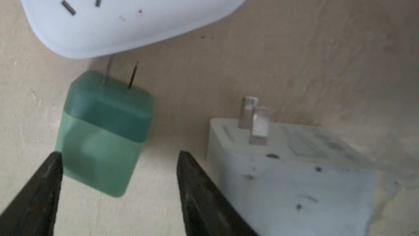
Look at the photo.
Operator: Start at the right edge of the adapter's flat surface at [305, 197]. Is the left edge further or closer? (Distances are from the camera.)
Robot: closer
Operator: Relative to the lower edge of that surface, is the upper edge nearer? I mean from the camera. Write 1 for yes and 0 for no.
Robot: 1
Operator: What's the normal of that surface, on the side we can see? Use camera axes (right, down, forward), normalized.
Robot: (0.22, 0.39, -0.89)
